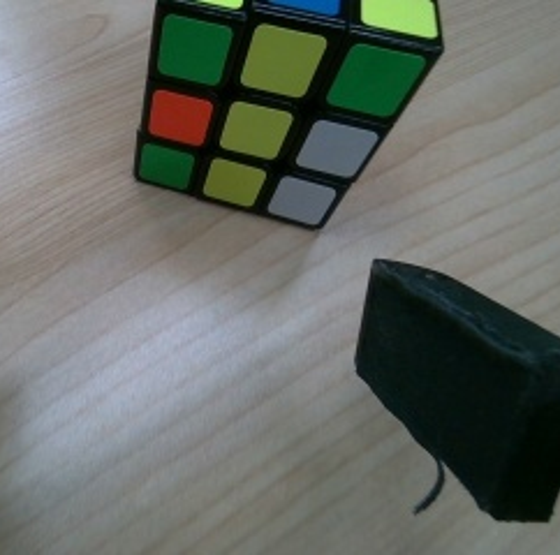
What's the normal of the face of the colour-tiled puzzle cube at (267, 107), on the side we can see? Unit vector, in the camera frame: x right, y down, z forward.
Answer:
[-0.09, 0.78, -0.62]
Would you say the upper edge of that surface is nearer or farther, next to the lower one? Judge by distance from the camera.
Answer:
nearer
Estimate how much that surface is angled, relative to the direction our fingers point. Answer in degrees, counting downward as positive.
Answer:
37
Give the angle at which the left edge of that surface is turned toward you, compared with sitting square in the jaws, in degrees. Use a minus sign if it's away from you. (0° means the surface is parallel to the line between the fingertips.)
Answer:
-16
